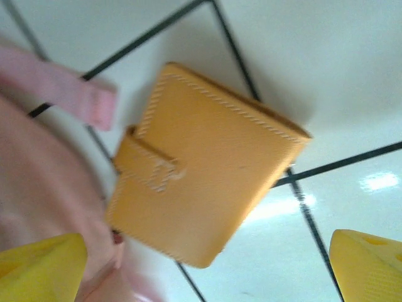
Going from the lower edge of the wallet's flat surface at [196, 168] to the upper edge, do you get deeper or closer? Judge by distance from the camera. closer
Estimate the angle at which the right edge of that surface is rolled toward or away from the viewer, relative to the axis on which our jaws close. 11 degrees toward
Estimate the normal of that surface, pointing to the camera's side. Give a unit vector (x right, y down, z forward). x=-0.19, y=0.41, z=-0.89
